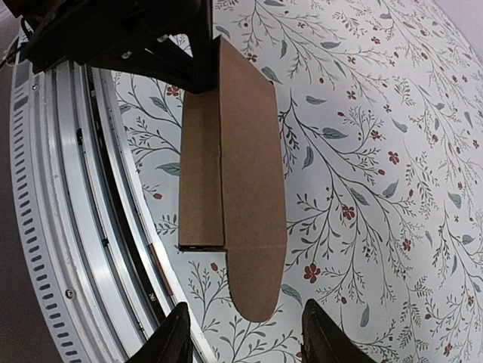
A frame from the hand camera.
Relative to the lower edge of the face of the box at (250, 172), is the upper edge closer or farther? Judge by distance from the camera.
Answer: farther
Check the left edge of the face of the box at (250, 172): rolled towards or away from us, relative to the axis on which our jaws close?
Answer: towards us
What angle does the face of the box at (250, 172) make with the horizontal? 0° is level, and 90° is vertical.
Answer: 52°
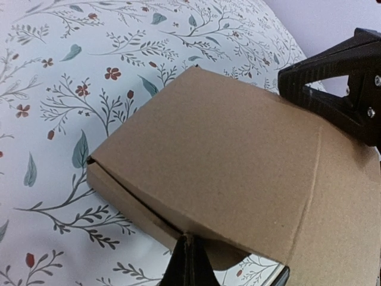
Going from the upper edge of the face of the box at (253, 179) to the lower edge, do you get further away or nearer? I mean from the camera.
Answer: nearer
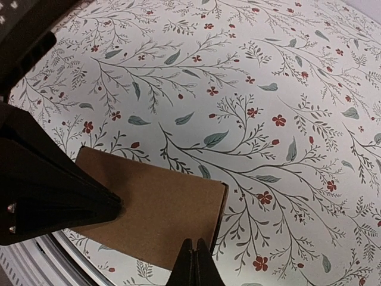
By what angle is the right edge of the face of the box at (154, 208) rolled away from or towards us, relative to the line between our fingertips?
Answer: towards us by 4°
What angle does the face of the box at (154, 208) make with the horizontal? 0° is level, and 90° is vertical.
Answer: 4°
